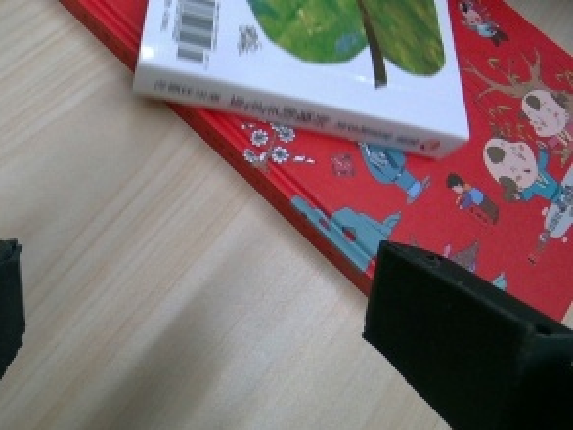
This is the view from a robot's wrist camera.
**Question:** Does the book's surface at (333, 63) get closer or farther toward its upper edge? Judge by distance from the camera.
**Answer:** Farther.

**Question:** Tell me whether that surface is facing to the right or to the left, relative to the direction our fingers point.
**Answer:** Right.

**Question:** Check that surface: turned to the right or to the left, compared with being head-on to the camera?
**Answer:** Right.

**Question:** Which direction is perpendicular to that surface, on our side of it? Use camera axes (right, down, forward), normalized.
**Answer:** x=0.43, y=-0.33, z=-0.84

